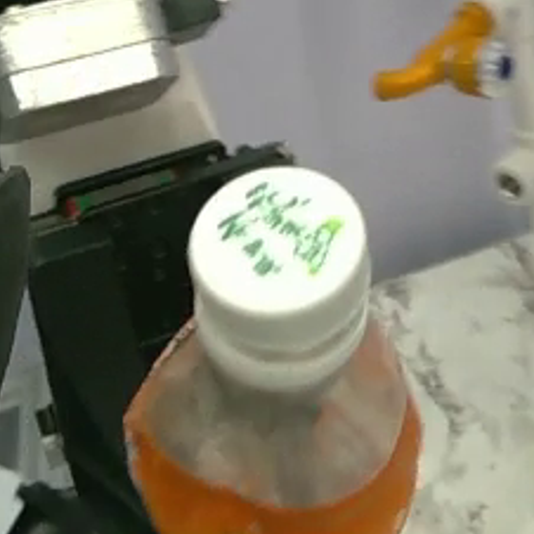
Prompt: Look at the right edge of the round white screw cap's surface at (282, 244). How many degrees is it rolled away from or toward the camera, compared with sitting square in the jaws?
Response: toward by 1°

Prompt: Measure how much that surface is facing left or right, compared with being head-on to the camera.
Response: left by 6°

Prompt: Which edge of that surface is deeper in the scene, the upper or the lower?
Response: upper

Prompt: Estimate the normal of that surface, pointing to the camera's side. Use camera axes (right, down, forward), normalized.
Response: (-0.10, -0.57, -0.81)

